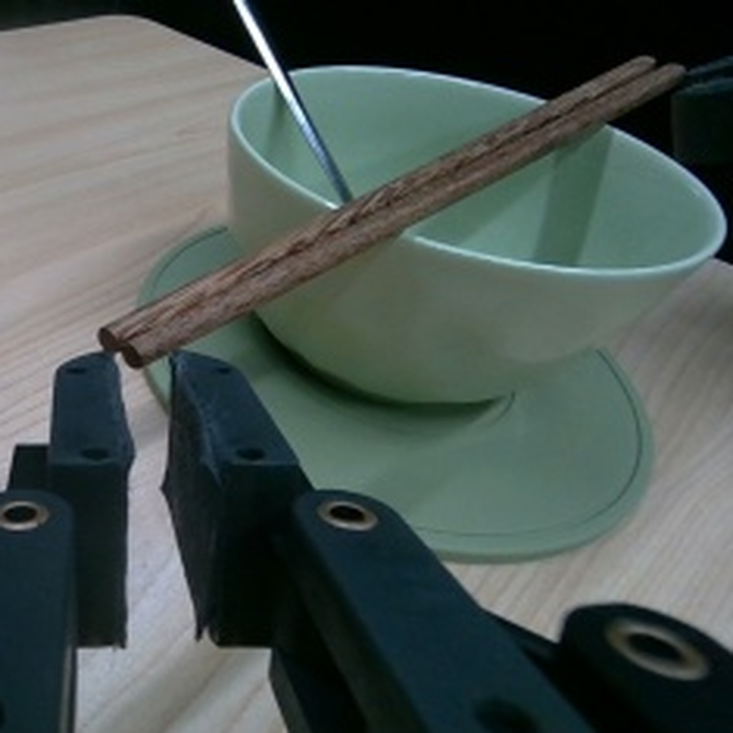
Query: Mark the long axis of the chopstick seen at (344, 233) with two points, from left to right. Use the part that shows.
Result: (107, 356) and (678, 59)
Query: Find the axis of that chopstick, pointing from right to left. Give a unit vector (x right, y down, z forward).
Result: x=-0.58, y=0.42, z=-0.70
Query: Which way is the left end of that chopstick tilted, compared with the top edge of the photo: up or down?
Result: Down
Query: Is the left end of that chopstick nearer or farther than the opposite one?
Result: Nearer
